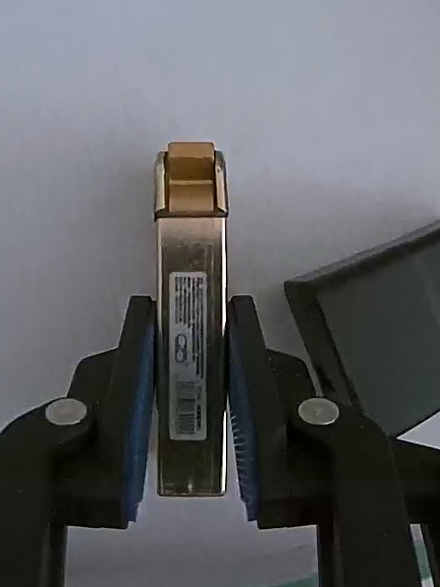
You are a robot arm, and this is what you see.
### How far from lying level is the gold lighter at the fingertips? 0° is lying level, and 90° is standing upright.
0 deg.

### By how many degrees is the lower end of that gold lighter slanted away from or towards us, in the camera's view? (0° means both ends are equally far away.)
5 deg away.

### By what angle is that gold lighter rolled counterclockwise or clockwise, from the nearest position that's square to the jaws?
0 deg.

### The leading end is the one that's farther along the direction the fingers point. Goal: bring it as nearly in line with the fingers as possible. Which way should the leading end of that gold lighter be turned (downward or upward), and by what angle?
Turn it 64 deg down.

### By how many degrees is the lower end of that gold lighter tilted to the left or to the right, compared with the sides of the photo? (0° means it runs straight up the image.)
0 deg.

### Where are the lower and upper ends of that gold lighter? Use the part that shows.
(190,496) and (192,142)

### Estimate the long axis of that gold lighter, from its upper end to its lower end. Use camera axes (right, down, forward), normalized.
[0.00, 1.00, 0.03]

